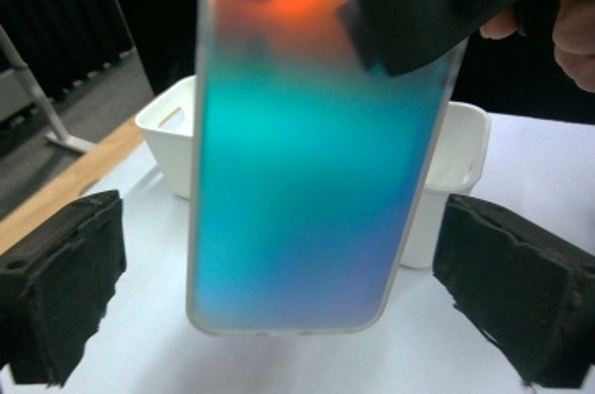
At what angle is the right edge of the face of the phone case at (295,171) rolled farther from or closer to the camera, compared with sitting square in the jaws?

3 deg farther from the camera.

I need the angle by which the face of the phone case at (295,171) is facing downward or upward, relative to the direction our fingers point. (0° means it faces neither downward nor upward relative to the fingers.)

8 deg downward.

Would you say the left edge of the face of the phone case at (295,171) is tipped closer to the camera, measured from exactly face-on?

Yes.

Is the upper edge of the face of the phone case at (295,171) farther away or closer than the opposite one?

Closer.

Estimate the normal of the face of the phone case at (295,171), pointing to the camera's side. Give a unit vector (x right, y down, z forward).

[0.18, 0.42, -0.89]

